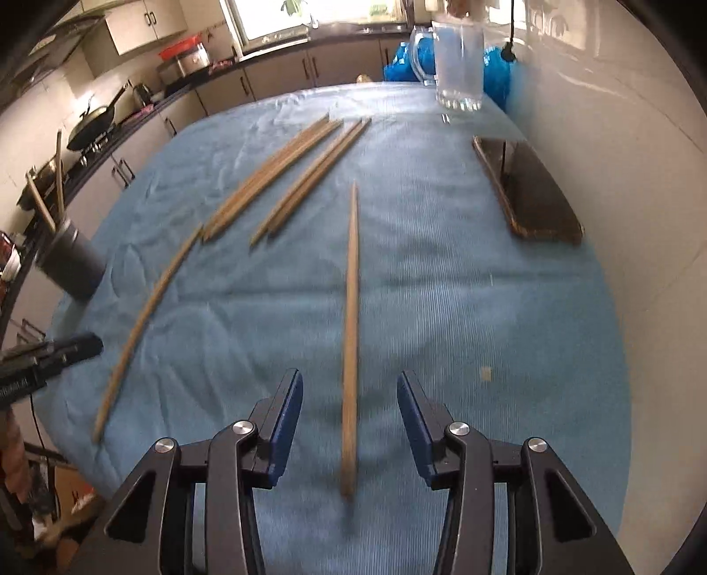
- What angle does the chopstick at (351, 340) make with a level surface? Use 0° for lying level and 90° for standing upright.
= 1 degree
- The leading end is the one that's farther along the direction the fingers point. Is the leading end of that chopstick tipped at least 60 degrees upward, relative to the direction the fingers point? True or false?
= false
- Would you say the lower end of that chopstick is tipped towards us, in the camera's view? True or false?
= true
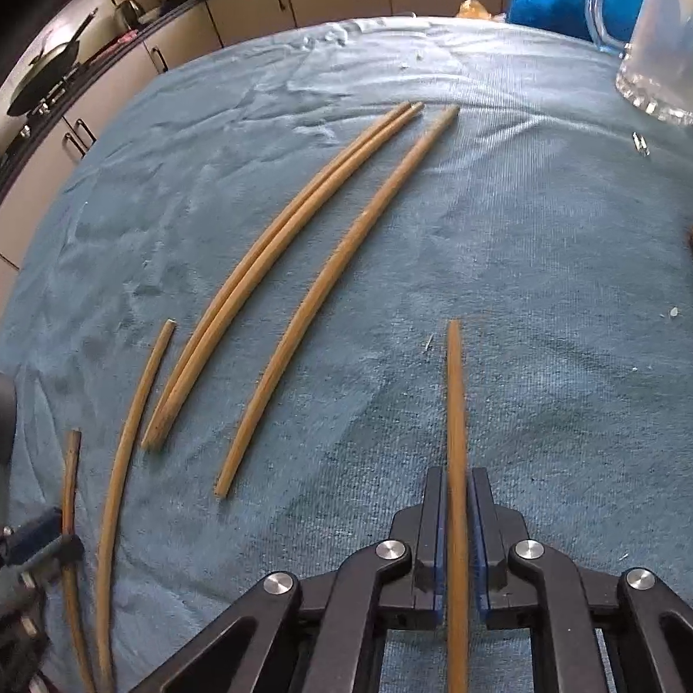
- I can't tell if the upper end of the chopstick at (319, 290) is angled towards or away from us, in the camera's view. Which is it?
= away
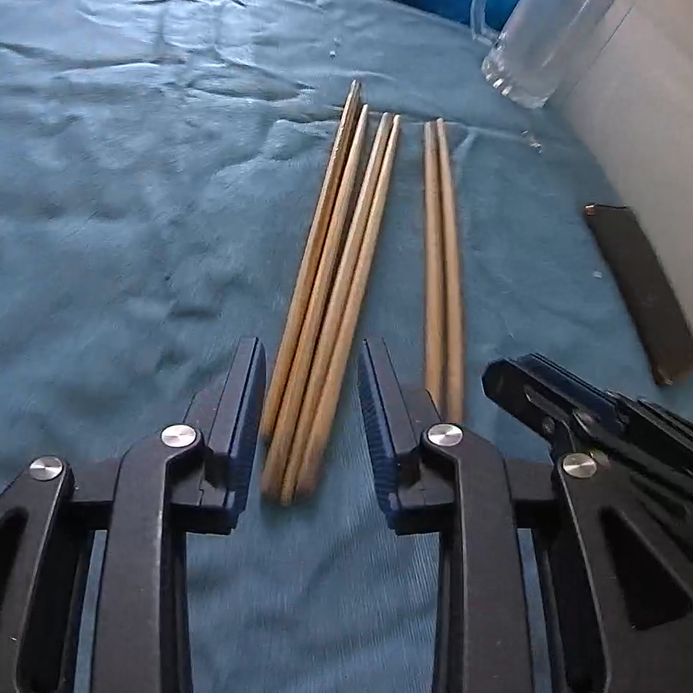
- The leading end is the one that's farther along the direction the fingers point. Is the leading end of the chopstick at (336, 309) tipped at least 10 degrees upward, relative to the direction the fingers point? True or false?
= true
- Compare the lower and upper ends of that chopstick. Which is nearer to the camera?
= lower
